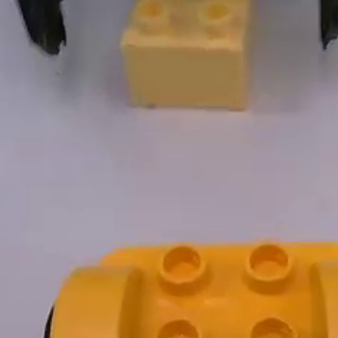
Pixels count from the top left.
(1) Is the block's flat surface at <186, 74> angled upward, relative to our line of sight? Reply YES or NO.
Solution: NO
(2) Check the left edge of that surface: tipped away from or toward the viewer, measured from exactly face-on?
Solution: away
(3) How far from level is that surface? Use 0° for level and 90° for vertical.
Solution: 88°
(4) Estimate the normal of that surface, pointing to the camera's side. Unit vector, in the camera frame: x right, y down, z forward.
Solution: x=-0.17, y=0.67, z=-0.72
